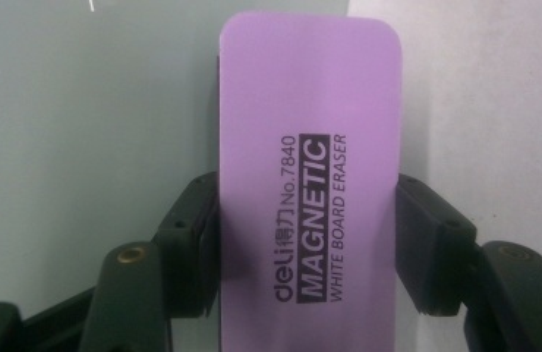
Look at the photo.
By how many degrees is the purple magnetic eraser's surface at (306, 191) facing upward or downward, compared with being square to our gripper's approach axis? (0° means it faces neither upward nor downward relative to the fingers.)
18° up

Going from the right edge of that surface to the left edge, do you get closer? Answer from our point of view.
yes

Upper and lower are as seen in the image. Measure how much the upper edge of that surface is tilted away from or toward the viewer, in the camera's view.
3° toward

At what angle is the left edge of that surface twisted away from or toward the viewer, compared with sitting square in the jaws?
6° toward

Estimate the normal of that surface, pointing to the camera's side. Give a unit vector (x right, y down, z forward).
(0.11, 0.00, -0.99)

